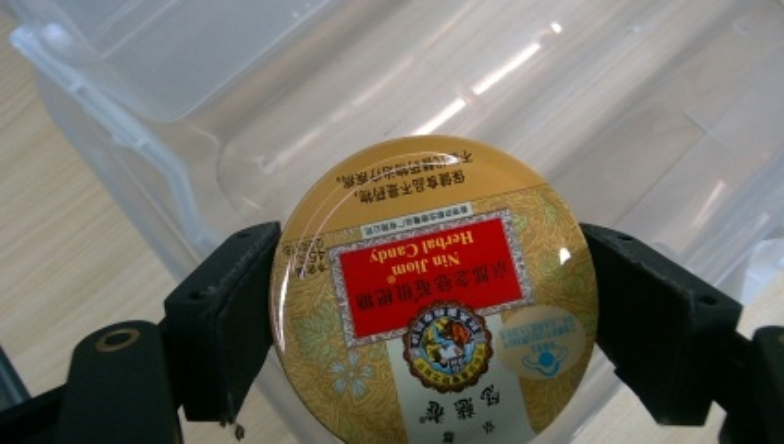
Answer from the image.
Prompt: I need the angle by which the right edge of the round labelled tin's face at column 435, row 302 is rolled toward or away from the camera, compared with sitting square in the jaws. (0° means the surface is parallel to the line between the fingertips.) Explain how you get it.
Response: Normal (right, down, forward): x=0.04, y=-0.15, z=-0.99
Line between the fingertips: x=1.00, y=0.00, z=0.00
Result: 2° away from the camera

